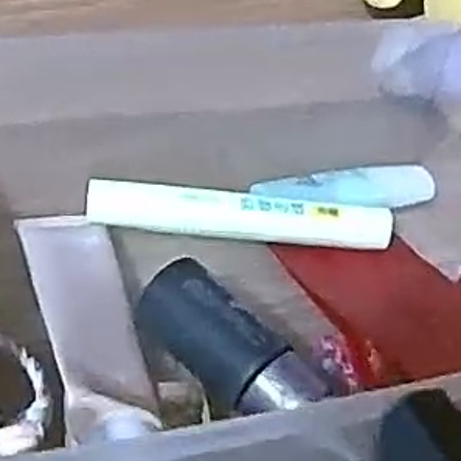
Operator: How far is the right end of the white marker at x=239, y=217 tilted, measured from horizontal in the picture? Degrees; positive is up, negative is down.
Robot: -6
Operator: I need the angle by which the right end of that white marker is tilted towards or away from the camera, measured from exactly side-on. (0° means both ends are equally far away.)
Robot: away by 5°
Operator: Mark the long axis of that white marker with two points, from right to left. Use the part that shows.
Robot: x=392, y=233 and x=86, y=199
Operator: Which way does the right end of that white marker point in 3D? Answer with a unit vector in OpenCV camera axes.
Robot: x=0.99, y=0.11, z=0.08
